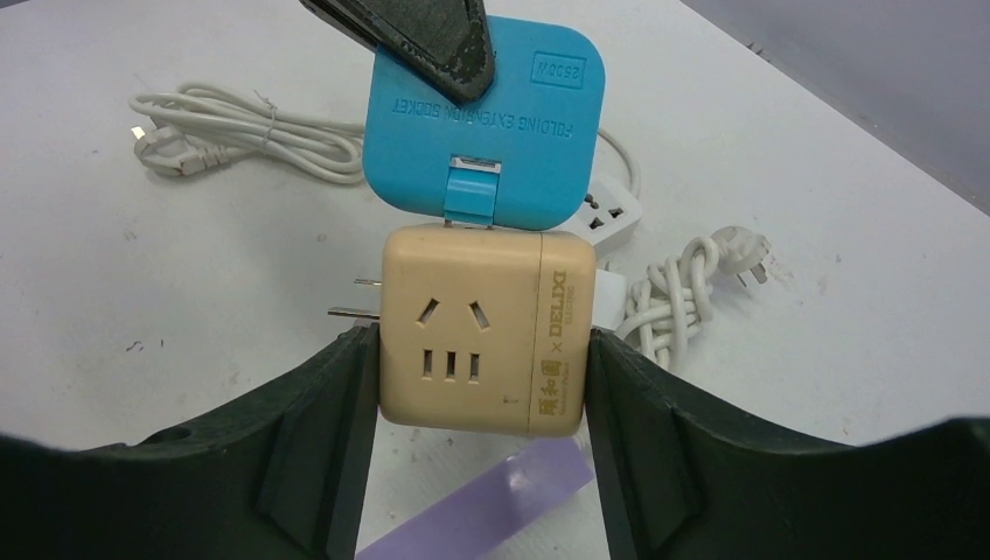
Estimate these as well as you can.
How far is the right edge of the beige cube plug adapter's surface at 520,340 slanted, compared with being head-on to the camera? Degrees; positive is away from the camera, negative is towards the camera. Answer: -1
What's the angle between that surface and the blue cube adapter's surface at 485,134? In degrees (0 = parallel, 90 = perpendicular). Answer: 6°
